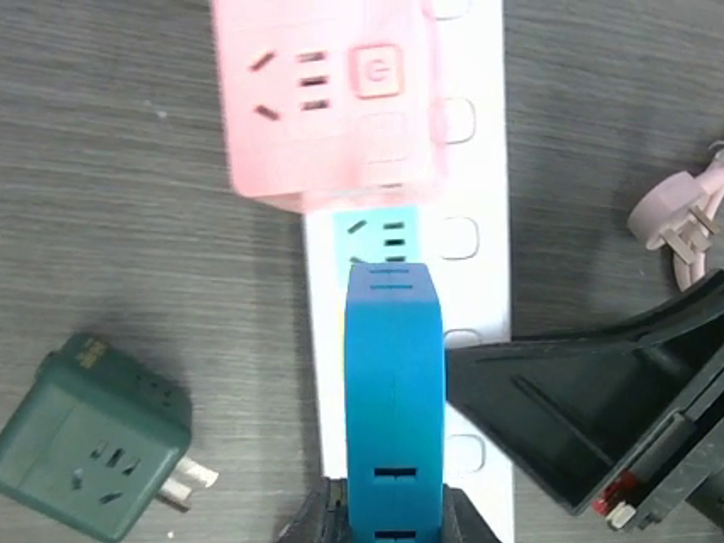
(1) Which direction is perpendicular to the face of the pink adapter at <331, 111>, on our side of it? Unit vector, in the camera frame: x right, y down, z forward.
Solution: (-0.11, 0.07, -0.99)
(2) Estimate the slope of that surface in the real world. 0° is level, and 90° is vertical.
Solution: 19 degrees
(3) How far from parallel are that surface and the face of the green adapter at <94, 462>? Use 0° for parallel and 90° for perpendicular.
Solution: 21 degrees
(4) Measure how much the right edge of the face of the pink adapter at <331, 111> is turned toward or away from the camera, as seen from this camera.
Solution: 9 degrees toward the camera
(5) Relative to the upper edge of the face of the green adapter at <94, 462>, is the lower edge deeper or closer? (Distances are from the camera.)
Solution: deeper
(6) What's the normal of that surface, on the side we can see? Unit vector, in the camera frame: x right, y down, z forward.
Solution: (0.26, 0.09, -0.96)
